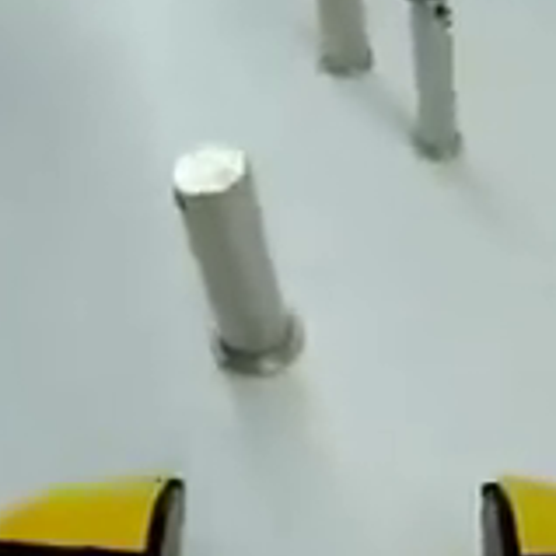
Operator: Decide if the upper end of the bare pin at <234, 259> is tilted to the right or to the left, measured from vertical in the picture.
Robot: left
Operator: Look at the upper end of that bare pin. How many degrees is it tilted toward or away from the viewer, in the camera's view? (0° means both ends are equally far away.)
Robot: toward by 41°
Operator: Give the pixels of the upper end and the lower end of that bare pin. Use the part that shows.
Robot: <201, 145> and <269, 372>
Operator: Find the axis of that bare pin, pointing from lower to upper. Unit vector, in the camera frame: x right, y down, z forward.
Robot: x=-0.18, y=-0.72, z=-0.67
